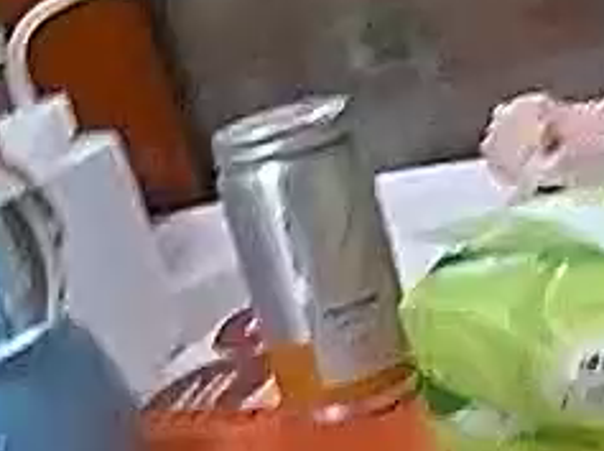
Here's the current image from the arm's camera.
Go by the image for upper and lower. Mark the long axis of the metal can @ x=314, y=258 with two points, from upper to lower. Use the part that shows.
x=274, y=107 and x=356, y=410
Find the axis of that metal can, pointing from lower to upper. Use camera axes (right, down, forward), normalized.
[-0.27, -0.95, -0.15]
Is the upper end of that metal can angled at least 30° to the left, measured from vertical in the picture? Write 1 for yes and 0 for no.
0
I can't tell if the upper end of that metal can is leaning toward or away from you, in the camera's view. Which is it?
toward
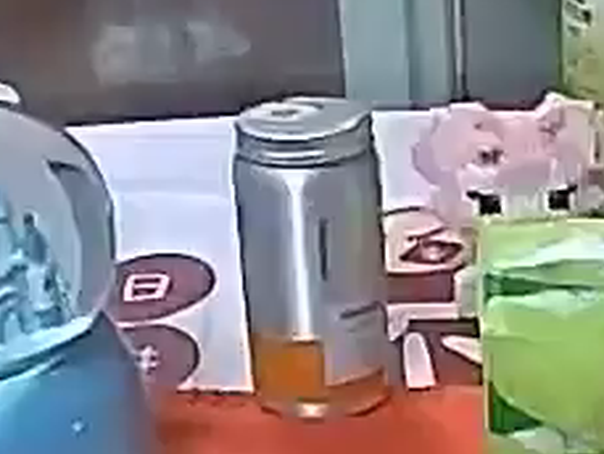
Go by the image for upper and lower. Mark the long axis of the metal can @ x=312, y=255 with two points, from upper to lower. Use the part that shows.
x=302, y=97 and x=321, y=415
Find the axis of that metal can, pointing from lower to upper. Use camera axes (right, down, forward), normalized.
[-0.06, -0.95, -0.31]
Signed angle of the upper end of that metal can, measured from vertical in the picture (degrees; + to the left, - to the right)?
3
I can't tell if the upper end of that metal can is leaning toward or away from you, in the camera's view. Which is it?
toward
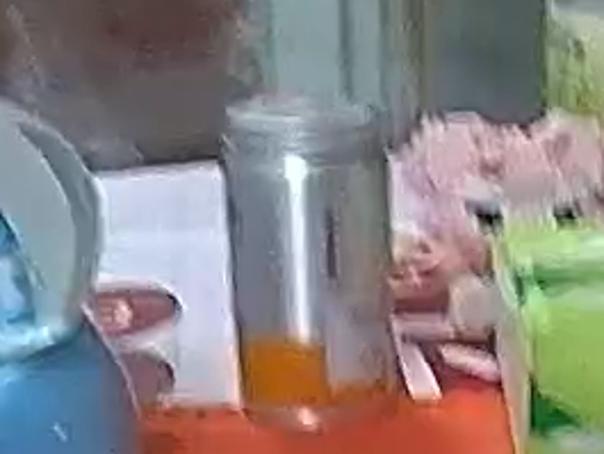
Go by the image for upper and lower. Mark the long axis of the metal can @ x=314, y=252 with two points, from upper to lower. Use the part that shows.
x=312, y=93 and x=315, y=414
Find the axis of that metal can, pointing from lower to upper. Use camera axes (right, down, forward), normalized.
[-0.01, -0.98, -0.22]
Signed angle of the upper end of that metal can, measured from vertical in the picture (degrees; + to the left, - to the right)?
0
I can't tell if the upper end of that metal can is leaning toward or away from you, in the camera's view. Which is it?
toward
